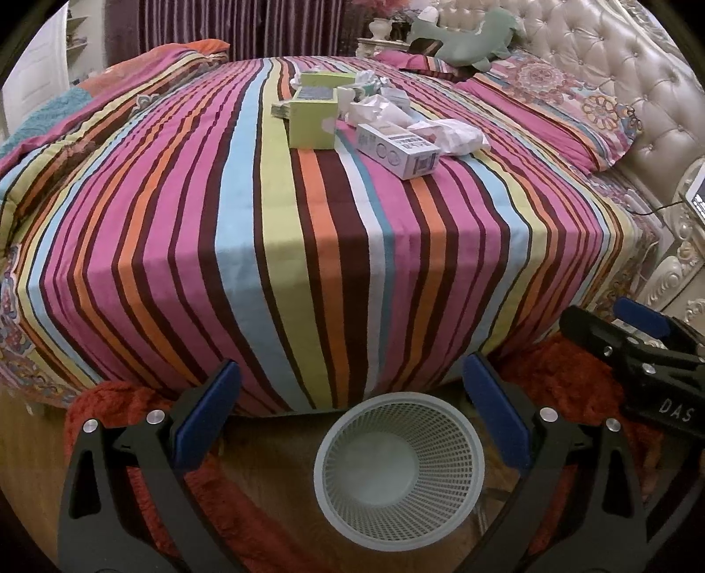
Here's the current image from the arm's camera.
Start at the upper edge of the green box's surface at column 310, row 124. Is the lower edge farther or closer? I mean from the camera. Farther
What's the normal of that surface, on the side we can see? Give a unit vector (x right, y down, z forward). (0.05, 0.77, -0.64)
